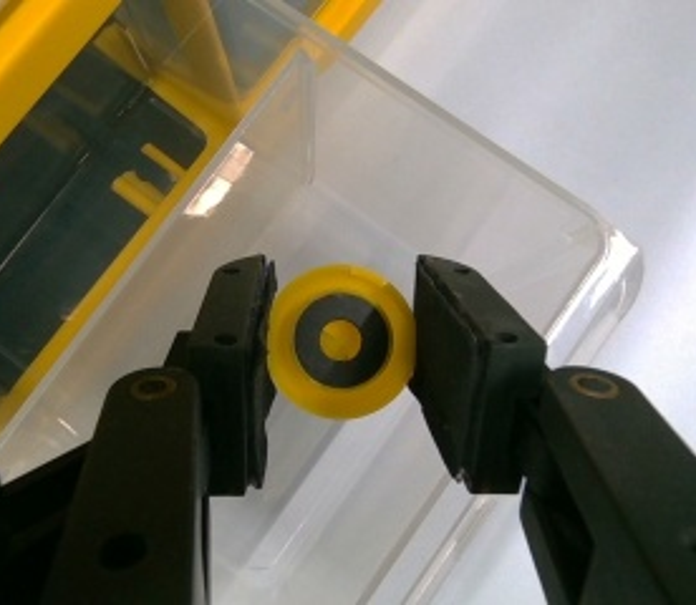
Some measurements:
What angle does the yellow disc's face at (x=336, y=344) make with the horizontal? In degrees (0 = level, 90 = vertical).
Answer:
8°
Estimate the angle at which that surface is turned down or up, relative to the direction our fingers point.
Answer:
up by 18°
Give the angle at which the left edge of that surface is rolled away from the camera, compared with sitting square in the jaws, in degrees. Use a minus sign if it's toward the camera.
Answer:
1
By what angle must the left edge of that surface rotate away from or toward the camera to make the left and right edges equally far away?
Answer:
turn it away from the camera by 3°
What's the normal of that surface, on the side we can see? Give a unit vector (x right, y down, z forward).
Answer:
x=0.07, y=-0.01, z=-1.00
